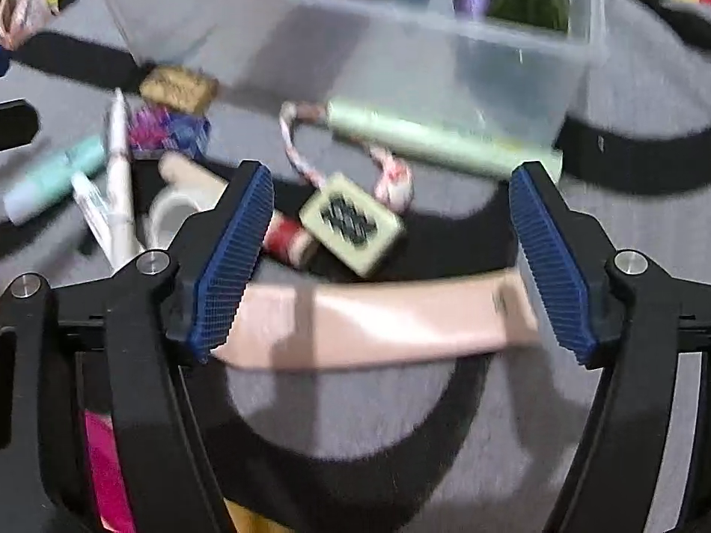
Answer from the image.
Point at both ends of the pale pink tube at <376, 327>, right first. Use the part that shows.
<535, 309> and <216, 323>
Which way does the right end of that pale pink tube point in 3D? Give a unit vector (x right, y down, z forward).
[1.00, -0.05, -0.09]
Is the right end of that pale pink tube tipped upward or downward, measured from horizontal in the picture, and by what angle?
Up by 3°
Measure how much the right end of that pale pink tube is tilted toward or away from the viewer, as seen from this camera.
Toward by 3°
